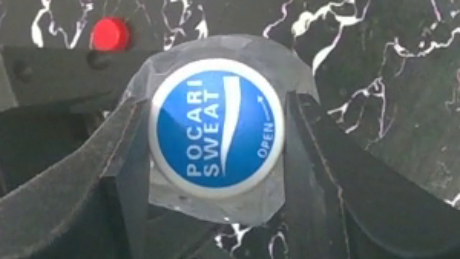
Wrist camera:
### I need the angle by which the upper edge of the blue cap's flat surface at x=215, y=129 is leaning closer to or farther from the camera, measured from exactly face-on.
4° closer

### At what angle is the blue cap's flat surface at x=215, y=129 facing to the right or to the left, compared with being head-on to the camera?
5° left

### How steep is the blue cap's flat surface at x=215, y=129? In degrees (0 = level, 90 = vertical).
26°

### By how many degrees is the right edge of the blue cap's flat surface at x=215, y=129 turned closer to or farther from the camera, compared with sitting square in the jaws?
5° closer

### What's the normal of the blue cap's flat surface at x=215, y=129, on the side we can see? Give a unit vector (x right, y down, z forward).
(-0.07, 0.07, -0.99)

